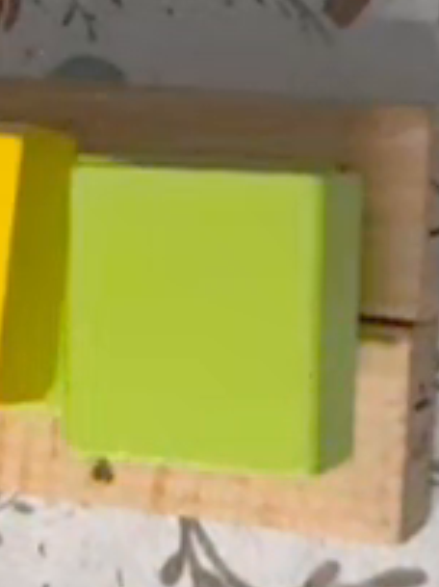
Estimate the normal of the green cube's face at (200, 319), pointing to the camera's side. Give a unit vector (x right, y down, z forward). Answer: (-0.35, 0.04, -0.94)
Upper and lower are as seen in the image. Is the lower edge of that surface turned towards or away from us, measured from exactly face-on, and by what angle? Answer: 3 degrees away
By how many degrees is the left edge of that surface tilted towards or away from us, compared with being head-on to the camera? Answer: 21 degrees away
